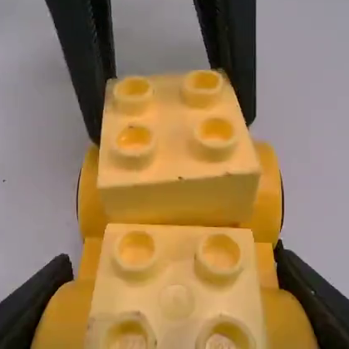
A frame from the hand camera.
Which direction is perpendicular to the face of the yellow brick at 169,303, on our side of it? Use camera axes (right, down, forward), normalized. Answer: [0.02, -0.59, -0.80]
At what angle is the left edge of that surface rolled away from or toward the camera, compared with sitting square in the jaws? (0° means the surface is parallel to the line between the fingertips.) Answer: Toward by 1 deg
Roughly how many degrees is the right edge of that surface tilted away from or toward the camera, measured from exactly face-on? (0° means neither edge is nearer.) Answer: 0 deg
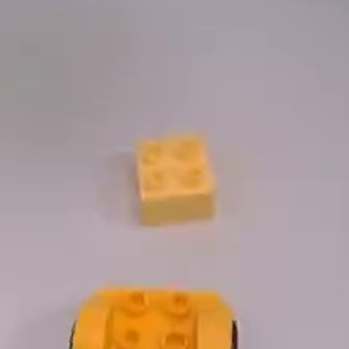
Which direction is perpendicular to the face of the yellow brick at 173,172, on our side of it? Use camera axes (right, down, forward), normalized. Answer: [-0.10, -0.69, -0.72]
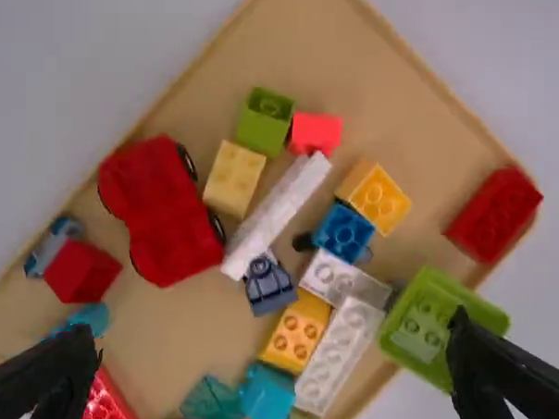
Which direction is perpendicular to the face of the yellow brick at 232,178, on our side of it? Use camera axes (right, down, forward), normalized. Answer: [-0.04, 0.06, -1.00]
